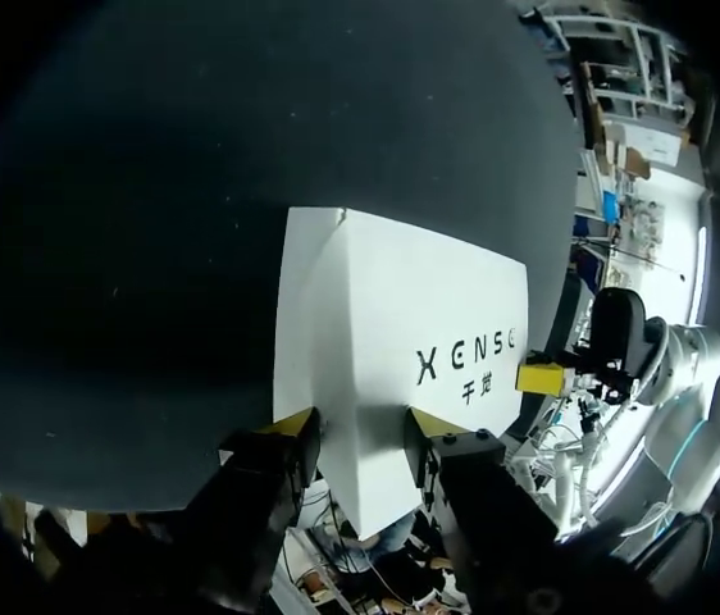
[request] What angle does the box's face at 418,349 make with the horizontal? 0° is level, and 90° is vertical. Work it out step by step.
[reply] Normal (right, down, forward): [0.61, 0.00, -0.79]
Up: [0.58, 0.28, -0.77]
Result: 16 degrees.
